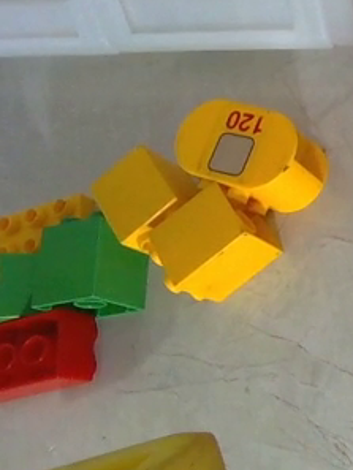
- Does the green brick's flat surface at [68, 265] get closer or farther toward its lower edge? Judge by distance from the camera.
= closer
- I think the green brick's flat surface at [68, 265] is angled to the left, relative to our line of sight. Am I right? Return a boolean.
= true
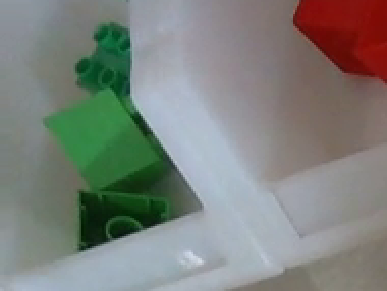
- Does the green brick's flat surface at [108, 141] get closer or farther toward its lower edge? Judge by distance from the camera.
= closer
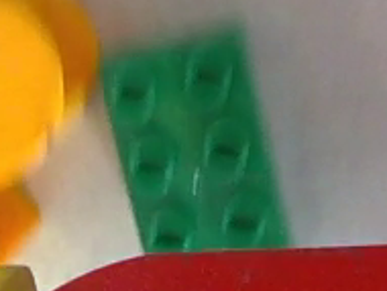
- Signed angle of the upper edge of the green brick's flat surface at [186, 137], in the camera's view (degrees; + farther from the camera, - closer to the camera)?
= -15
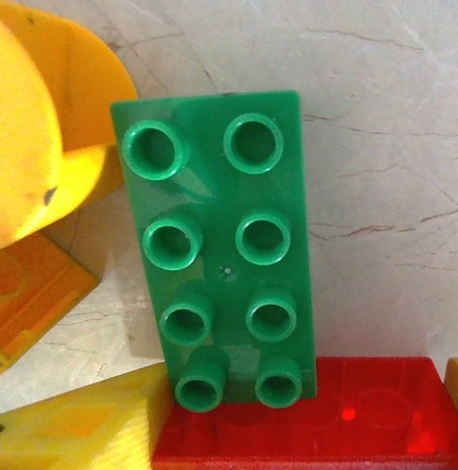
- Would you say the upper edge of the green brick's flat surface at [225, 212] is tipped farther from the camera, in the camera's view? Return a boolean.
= false
